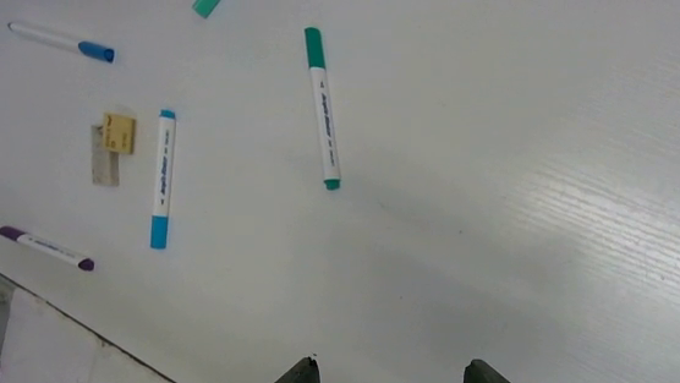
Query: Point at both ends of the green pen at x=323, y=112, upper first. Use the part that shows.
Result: x=312, y=27 and x=334, y=189
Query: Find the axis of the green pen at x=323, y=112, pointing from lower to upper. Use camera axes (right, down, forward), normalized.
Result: x=-0.13, y=-0.98, z=0.16
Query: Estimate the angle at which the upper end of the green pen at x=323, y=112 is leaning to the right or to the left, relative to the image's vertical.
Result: to the left by 8 deg
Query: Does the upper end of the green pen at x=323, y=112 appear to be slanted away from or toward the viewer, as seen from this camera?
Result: away from the viewer
